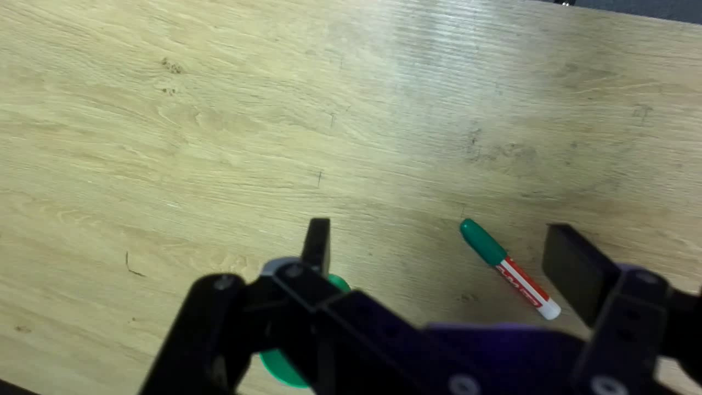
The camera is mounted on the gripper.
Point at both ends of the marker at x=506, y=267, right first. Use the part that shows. x=557, y=317 and x=461, y=222
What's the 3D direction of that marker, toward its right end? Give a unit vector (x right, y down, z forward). x=0.71, y=0.70, z=0.01
